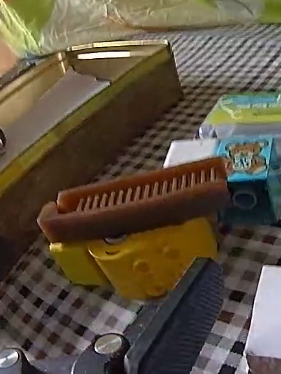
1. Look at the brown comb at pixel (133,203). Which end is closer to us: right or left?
The right end
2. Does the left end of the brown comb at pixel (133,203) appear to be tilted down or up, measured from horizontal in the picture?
Down
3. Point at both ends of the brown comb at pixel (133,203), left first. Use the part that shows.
(39,227) and (229,179)
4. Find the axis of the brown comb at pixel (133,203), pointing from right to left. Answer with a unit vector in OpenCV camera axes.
[-0.93, 0.23, 0.27]
